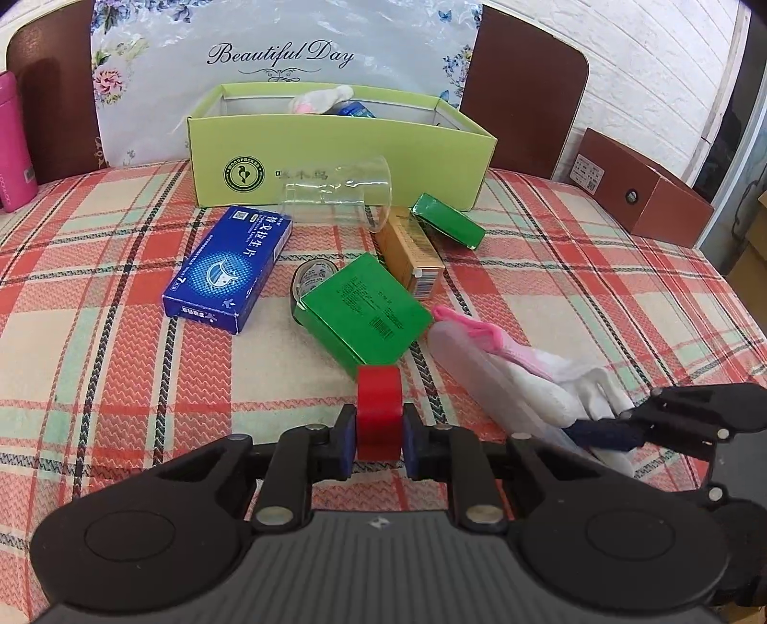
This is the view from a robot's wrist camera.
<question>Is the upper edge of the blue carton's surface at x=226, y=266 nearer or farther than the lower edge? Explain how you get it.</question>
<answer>Normal (right, down, forward): (0.21, -0.65, -0.73)
Result: farther</answer>
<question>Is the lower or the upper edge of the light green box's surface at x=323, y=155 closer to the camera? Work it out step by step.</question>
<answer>Normal (right, down, forward): (0.21, 0.75, -0.63)
Result: the upper edge</answer>
